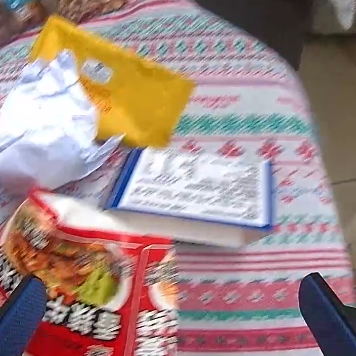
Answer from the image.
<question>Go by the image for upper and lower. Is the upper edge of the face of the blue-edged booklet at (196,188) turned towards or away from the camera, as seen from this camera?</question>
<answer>Away.</answer>
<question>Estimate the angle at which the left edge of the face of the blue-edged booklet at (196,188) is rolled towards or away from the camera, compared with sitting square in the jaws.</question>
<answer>2° away.</answer>
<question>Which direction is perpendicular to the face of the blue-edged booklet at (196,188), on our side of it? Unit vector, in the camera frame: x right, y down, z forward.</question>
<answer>[-0.02, -0.75, -0.67]</answer>
